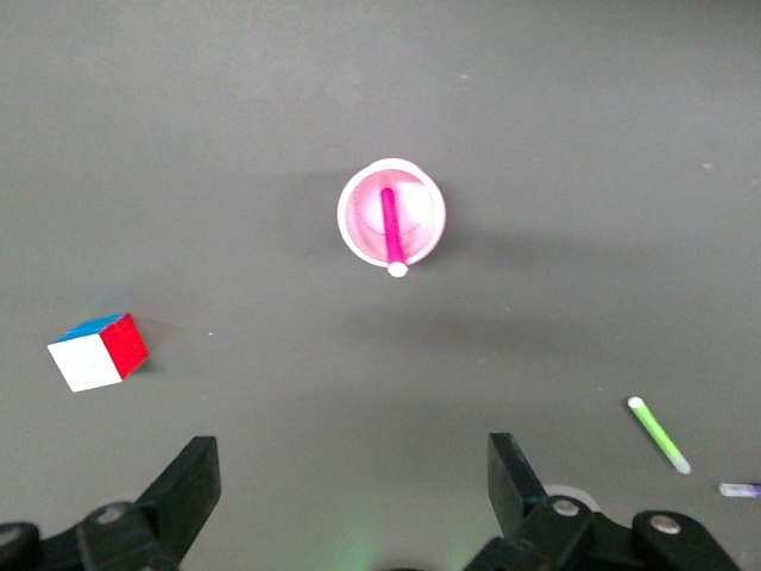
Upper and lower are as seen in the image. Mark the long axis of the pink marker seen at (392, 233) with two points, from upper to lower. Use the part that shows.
(386, 188) and (398, 277)
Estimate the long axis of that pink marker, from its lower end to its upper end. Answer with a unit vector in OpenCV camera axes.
[-0.08, -0.81, 0.58]
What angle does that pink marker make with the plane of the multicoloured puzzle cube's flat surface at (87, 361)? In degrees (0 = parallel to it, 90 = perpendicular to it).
54 degrees
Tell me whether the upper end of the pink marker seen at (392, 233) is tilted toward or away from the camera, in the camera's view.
away
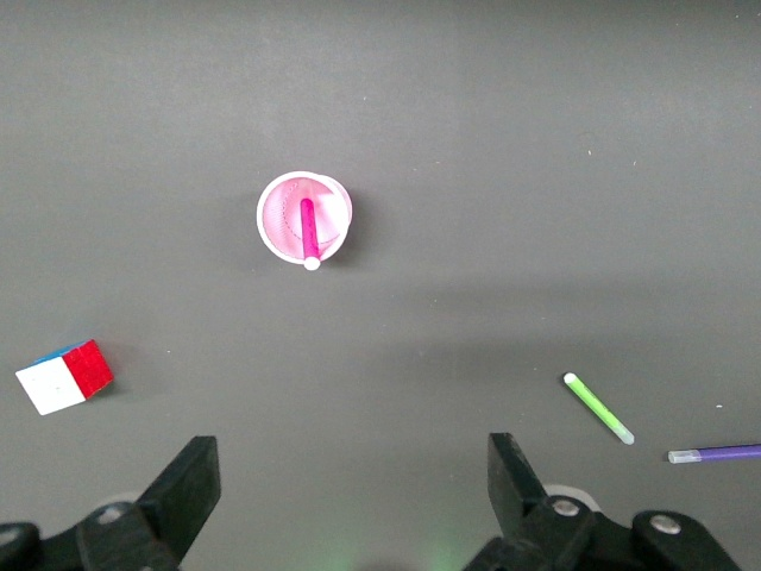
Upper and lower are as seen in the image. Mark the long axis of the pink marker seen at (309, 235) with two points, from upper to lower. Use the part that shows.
(306, 199) and (313, 270)
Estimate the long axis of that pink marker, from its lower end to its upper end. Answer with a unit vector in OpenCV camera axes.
[-0.16, -0.74, 0.65]
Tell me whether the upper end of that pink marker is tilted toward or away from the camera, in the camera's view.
away
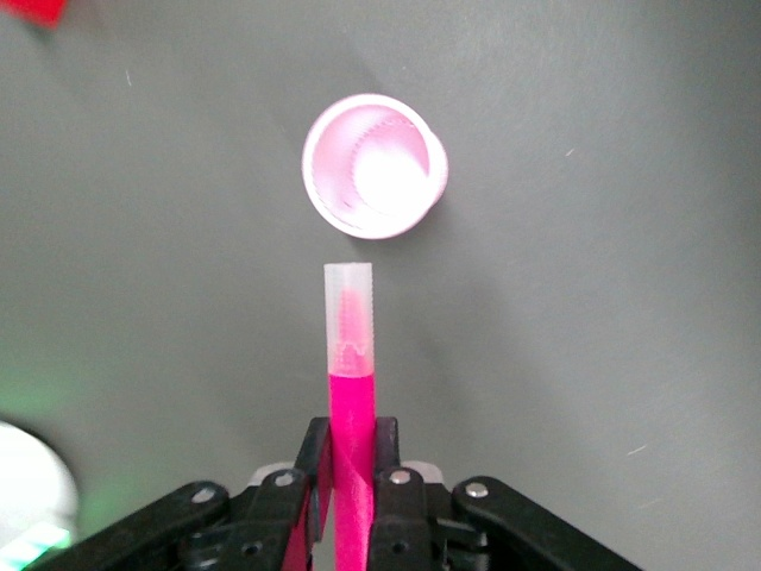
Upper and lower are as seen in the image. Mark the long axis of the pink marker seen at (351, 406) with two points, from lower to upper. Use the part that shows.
(355, 570) and (347, 263)
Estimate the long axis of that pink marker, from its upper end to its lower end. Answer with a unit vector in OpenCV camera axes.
[0.03, 1.00, -0.09]
